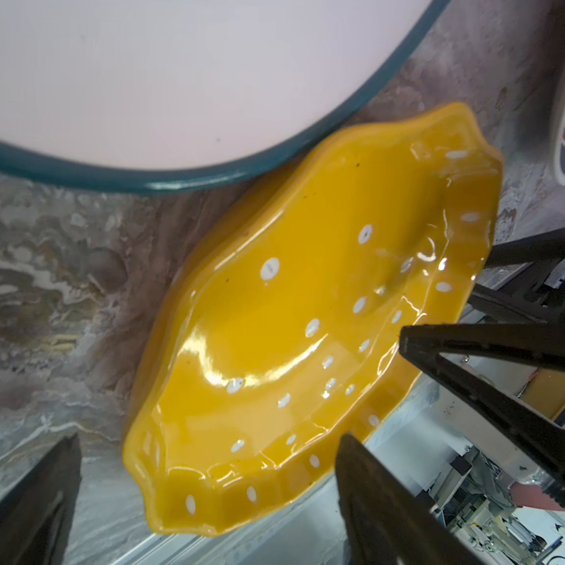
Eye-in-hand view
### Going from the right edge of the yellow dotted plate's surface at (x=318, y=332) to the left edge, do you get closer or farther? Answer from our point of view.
Closer.

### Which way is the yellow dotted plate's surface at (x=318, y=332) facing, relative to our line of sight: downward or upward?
Down.

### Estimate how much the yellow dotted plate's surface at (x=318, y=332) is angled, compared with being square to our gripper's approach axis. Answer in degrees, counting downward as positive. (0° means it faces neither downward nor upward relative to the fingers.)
5

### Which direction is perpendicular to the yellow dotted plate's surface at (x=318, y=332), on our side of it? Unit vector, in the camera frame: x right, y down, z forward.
[0.60, 0.50, -0.62]

